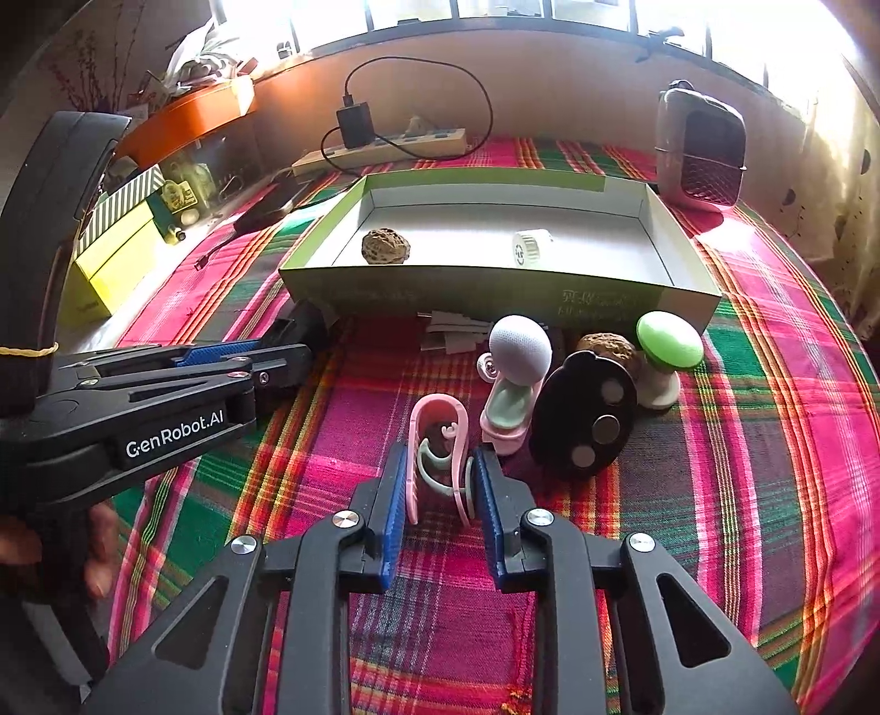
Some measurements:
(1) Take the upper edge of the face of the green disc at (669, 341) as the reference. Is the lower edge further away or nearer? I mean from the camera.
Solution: Nearer.
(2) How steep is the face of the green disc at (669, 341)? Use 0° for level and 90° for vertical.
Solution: 3°.
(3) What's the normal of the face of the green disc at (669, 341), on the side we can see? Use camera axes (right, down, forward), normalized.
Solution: x=-0.13, y=-0.61, z=-0.78
